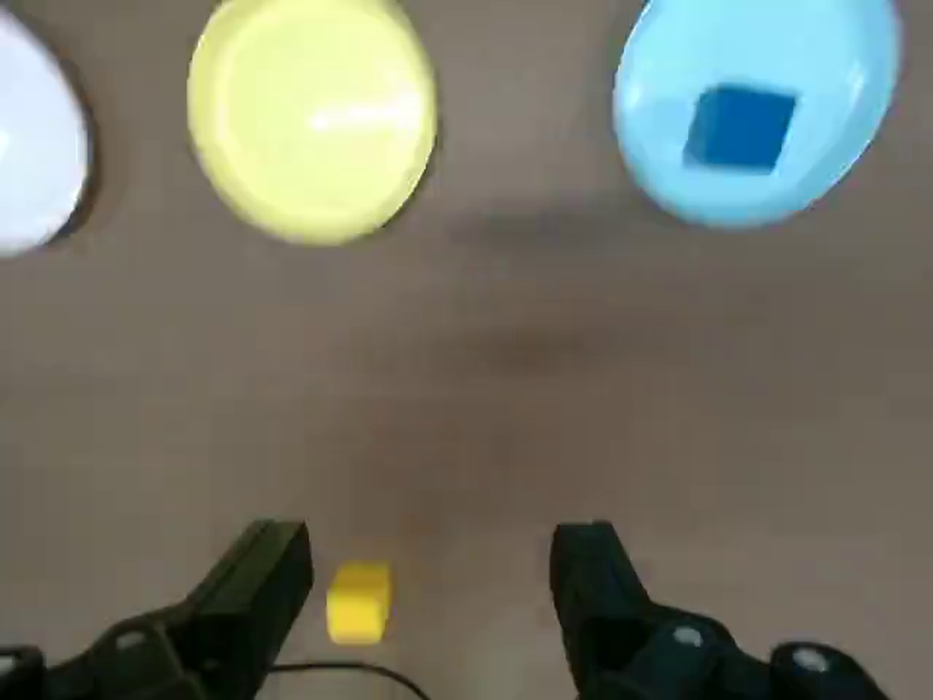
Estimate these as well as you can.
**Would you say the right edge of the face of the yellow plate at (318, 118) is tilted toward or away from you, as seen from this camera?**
toward

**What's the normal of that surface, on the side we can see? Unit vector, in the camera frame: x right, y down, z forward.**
(-0.09, 0.30, -0.95)

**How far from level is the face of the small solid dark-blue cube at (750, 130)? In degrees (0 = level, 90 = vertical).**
2°

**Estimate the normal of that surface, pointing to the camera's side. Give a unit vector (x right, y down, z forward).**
(-0.05, 0.30, -0.95)

